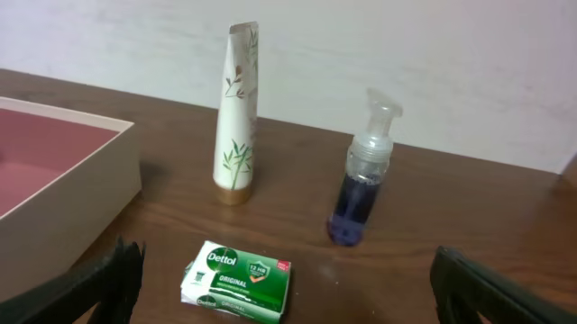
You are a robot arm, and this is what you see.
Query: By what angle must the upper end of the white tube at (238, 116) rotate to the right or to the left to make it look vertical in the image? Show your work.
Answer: Ends: upper (245, 20); lower (231, 204)
Result: turn it 5° to the left
